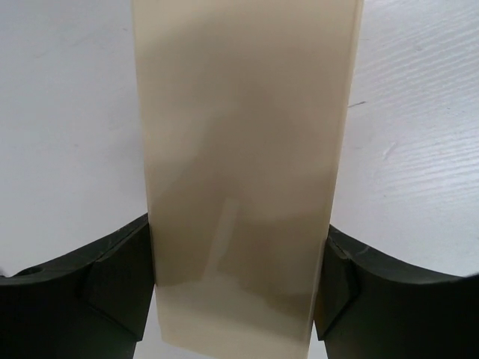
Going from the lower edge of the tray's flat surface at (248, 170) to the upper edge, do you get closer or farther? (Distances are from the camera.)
closer
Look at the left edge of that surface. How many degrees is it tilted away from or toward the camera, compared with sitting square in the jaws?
away from the camera by 13 deg
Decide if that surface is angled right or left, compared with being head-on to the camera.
left
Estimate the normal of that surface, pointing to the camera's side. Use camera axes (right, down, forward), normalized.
(-0.23, 0.34, -0.91)
